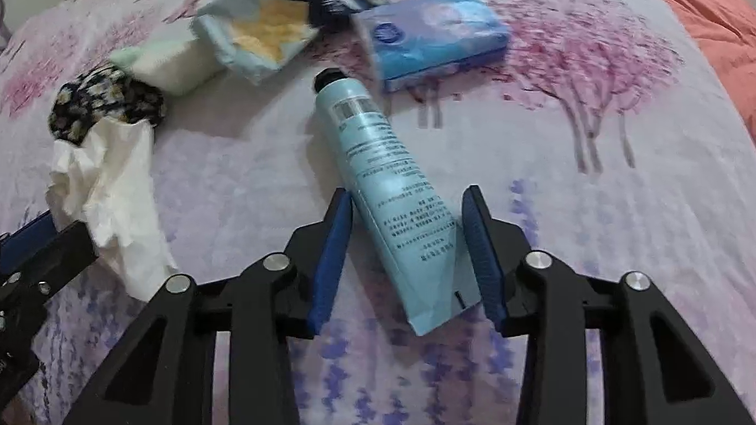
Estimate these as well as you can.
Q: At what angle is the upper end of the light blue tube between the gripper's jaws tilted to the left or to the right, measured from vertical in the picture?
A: 28 degrees left
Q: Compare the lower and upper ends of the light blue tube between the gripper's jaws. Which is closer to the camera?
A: lower
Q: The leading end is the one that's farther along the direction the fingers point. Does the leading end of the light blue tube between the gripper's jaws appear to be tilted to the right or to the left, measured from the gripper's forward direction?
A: left
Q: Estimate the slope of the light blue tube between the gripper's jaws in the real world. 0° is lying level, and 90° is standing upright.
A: 5 degrees
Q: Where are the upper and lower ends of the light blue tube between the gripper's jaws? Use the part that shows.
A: x=328, y=69 and x=459, y=317
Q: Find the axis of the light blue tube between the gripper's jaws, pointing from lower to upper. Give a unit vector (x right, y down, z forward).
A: (-0.42, -0.85, 0.32)
